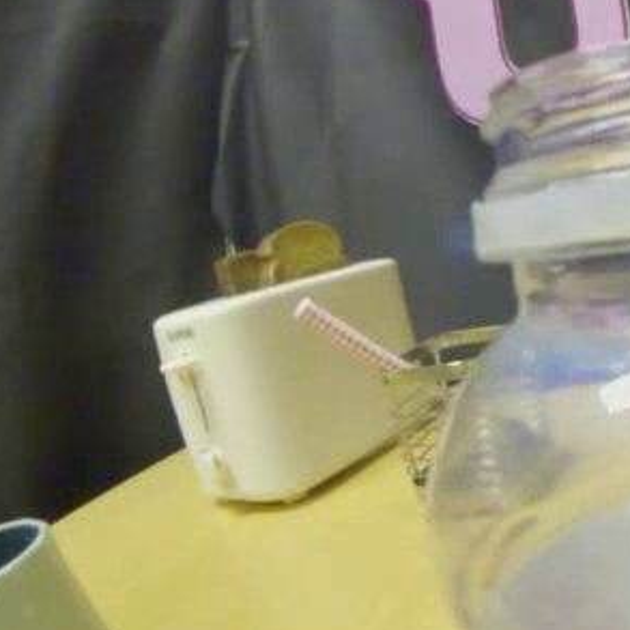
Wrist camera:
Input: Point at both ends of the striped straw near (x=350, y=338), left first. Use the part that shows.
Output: (x=298, y=304) and (x=404, y=371)
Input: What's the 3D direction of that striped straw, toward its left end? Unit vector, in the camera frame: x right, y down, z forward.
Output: (-0.82, -0.57, -0.12)
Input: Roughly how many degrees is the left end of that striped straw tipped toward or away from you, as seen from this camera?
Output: 11° toward me.
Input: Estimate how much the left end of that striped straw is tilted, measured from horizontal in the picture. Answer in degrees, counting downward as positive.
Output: -33
